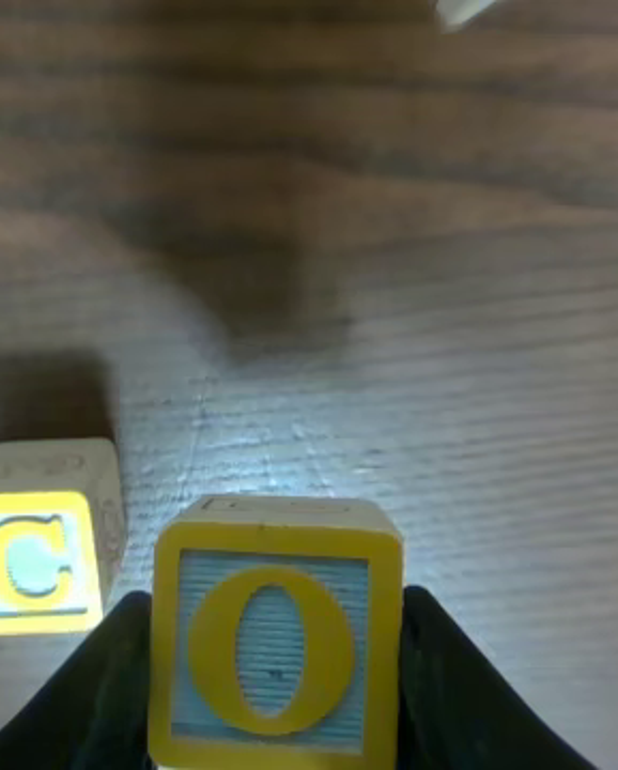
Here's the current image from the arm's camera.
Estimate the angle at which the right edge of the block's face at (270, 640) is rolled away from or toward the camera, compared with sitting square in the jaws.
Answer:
4 deg toward the camera.
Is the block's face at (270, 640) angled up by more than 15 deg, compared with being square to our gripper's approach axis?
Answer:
Yes.
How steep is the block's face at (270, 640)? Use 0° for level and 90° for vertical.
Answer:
19 deg.
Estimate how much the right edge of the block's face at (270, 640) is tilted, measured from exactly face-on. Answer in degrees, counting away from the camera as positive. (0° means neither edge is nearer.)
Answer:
-3
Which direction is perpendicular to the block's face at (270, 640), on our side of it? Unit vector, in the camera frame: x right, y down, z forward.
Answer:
(0.00, -0.06, -1.00)
